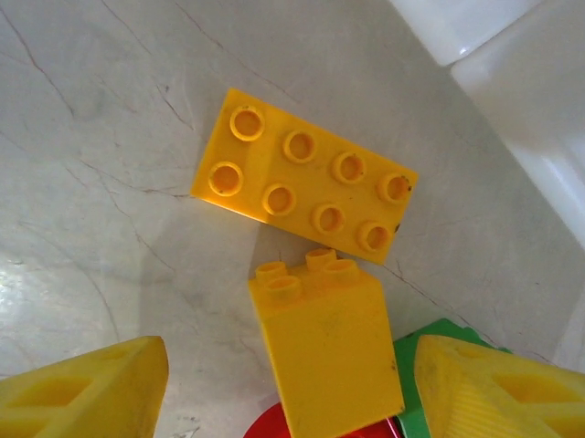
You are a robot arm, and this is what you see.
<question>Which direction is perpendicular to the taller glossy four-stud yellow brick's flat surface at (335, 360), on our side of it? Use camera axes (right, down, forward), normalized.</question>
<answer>(0.23, 0.11, -0.97)</answer>
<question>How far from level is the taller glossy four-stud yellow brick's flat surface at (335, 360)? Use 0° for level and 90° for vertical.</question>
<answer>1°.</answer>
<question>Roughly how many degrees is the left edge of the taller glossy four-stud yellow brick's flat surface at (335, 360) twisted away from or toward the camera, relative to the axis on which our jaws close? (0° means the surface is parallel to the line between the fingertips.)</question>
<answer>13° toward.</answer>
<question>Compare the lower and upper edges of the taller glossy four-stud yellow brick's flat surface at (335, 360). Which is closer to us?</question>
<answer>Upper.</answer>
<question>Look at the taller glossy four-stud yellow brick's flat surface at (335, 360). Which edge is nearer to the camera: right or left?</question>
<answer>Left.</answer>
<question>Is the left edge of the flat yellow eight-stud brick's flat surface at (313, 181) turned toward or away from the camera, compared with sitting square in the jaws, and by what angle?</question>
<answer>14° toward.</answer>
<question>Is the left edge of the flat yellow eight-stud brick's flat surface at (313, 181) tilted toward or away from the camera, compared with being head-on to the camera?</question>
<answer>Toward.</answer>
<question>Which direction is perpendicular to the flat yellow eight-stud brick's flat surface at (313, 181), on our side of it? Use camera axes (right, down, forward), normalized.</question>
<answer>(0.25, 0.09, -0.96)</answer>
